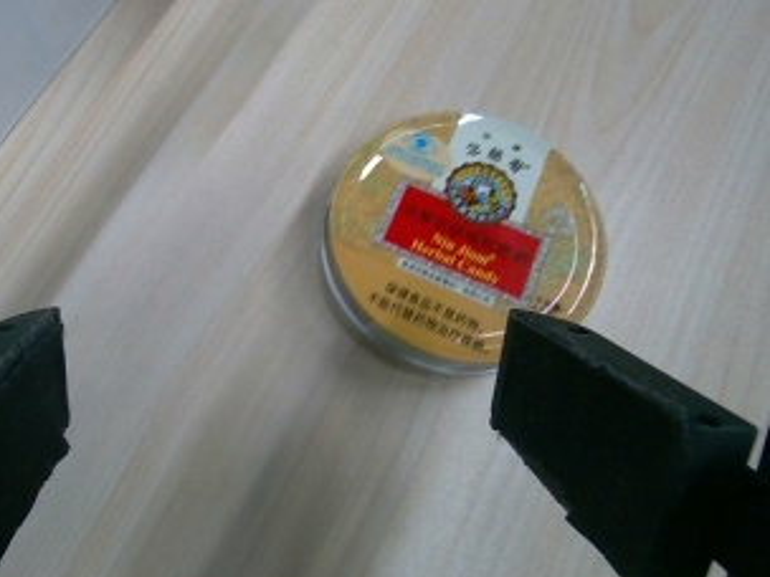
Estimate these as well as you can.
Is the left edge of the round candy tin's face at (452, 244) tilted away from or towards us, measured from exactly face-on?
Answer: towards us
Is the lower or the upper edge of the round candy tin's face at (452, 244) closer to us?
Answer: the lower edge
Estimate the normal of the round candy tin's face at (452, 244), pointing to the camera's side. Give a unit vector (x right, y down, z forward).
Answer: (0.23, -0.32, -0.92)
